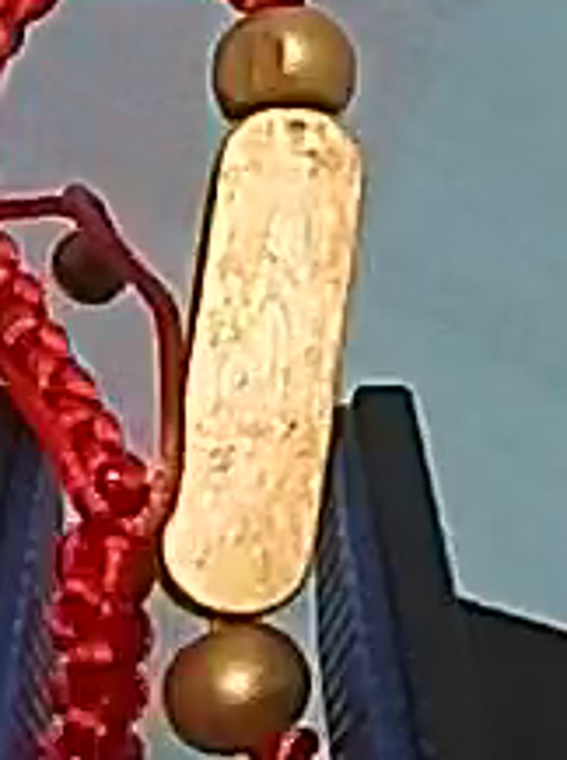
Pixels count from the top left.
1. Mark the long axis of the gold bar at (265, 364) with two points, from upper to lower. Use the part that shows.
(299, 108) and (229, 619)
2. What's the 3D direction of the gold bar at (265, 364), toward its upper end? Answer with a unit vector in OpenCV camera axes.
(0.12, -0.95, 0.28)
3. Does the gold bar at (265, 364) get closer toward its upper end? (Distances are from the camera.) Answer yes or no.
No.
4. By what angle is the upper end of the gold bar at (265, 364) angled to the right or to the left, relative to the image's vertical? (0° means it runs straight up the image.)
8° to the right.
